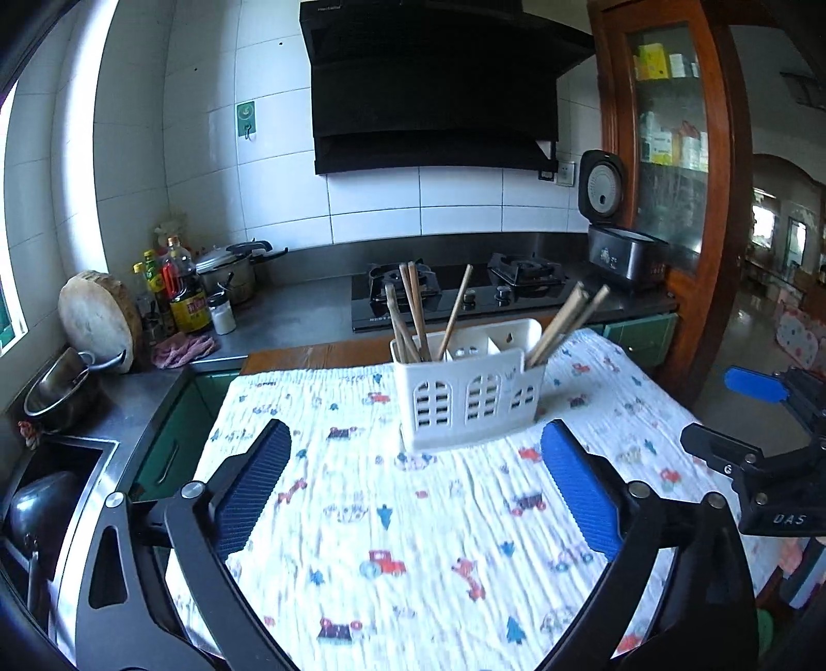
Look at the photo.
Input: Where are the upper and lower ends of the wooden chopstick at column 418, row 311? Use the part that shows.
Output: column 409, row 261 and column 426, row 362
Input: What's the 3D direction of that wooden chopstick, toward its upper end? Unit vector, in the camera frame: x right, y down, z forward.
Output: [-0.15, -0.85, -0.50]
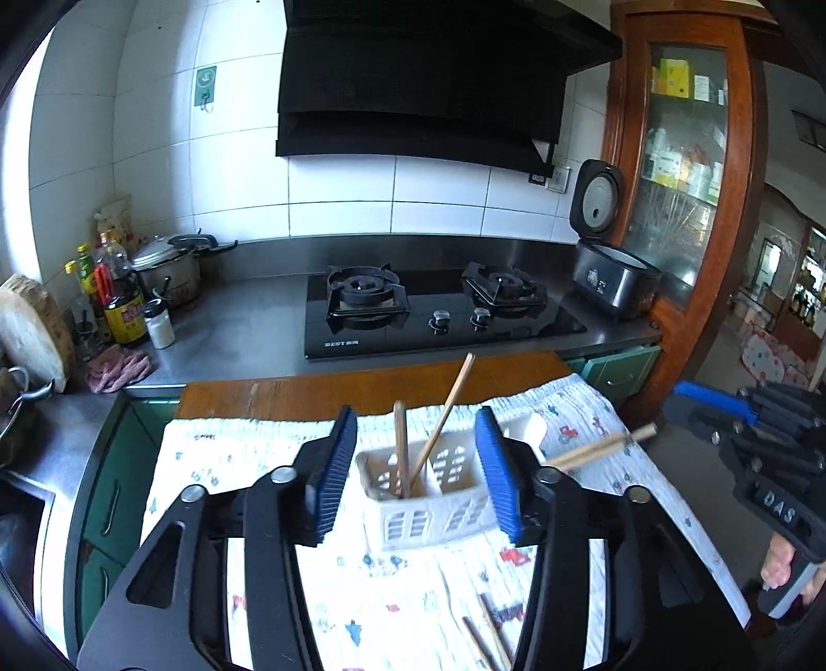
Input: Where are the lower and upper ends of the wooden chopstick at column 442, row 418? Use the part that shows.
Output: column 411, row 481 and column 472, row 353
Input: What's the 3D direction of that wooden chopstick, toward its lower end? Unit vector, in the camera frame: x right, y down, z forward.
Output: [-0.39, 0.91, 0.11]
